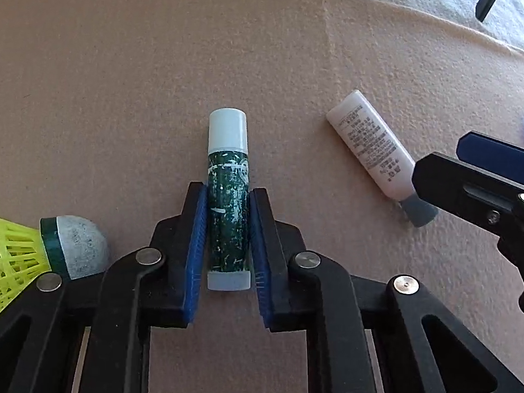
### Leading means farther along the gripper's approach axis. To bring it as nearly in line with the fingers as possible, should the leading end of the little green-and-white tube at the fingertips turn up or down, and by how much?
turn it down by 52°

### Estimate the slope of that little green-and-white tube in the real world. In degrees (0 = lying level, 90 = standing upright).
4°

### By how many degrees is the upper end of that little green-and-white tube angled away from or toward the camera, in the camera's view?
away from the camera by 8°

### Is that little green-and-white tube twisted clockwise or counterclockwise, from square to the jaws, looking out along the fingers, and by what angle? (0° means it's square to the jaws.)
0°

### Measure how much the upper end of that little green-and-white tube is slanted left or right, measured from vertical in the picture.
0°

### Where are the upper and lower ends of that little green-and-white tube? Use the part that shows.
x=228, y=108 and x=228, y=290

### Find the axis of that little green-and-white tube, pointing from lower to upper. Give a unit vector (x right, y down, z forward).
[-0.03, -0.99, 0.13]

